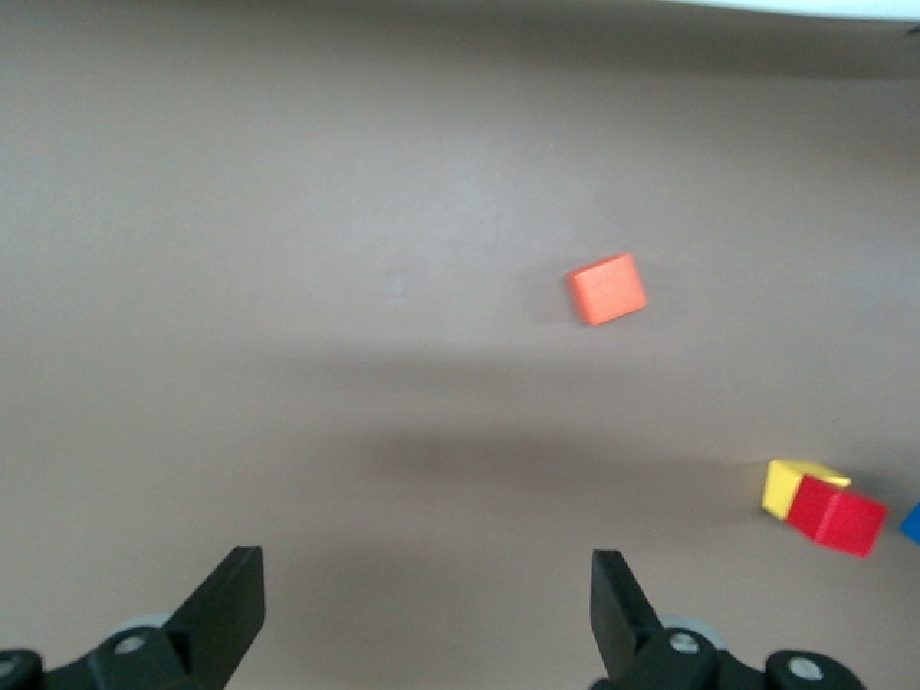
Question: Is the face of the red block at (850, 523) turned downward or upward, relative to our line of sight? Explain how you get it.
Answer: Normal (right, down, forward): x=-0.15, y=0.13, z=-0.98
Result: Down

